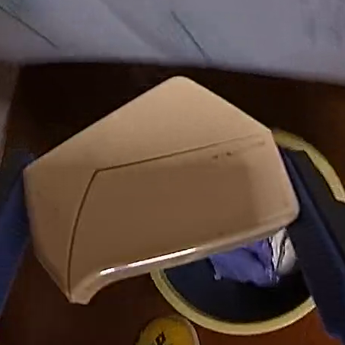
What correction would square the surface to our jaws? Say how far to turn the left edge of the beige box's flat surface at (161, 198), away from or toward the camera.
Turn it 4 deg toward the camera

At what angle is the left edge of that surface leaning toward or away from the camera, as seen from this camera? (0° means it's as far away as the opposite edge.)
3 deg away

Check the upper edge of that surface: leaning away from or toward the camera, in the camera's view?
Away

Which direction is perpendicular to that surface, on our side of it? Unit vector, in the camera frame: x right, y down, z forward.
[-0.03, -0.38, -0.93]

